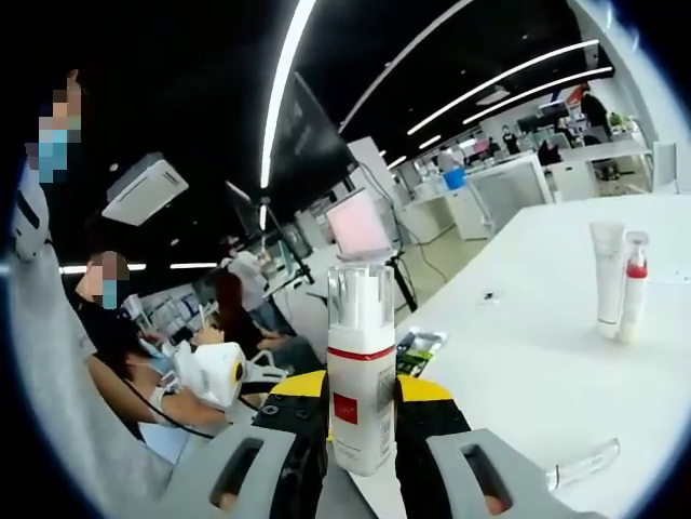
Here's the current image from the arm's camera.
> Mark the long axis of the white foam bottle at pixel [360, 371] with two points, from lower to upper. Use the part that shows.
[362, 475] and [358, 264]
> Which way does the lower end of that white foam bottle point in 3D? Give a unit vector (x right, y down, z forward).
(0.01, 0.99, -0.10)
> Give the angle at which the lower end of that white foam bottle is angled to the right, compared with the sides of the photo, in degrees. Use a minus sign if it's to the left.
1
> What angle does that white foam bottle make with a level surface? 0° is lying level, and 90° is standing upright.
58°
